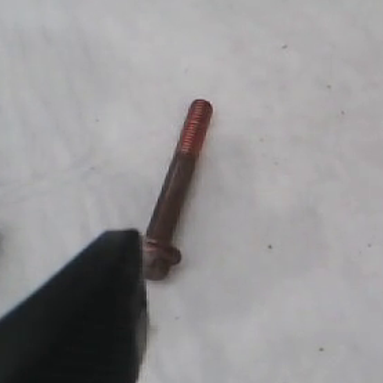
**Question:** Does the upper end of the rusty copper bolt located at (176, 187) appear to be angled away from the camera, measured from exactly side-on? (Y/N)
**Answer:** Y

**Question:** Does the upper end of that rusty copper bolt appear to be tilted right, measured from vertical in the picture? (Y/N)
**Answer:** Y

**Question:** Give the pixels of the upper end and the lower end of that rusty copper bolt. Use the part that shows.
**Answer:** (203, 100) and (148, 279)

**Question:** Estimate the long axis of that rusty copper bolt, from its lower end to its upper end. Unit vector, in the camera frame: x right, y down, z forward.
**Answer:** (0.24, -0.86, 0.45)

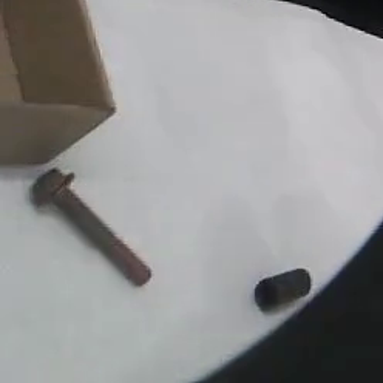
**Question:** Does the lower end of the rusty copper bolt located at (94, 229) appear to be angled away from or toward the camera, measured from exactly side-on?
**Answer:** away

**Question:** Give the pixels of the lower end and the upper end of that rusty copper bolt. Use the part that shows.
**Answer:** (146, 282) and (42, 175)

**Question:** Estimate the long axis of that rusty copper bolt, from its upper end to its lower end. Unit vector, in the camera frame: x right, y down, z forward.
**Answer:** (0.63, 0.72, 0.29)

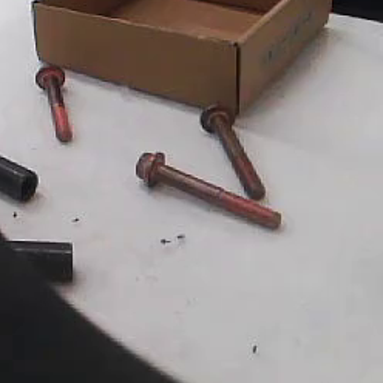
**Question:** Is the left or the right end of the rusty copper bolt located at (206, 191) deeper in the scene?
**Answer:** left

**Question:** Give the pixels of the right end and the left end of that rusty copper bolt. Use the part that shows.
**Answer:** (280, 223) and (137, 162)

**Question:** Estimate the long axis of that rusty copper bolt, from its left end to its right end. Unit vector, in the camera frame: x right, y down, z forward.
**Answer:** (0.87, 0.35, -0.34)

